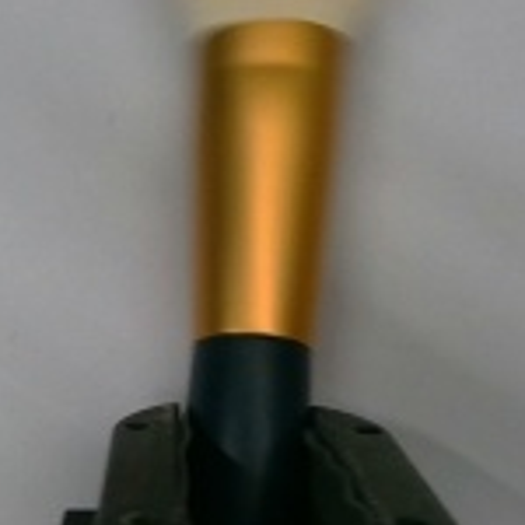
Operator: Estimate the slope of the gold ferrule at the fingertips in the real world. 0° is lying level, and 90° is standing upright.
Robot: 8°
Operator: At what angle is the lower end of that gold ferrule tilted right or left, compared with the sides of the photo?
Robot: Left by 4°
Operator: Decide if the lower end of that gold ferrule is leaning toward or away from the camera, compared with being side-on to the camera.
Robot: Toward
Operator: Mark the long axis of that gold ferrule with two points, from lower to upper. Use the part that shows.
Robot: (x=251, y=342) and (x=277, y=21)
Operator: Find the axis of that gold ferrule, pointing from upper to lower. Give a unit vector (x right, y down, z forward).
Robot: x=-0.07, y=0.97, z=-0.22
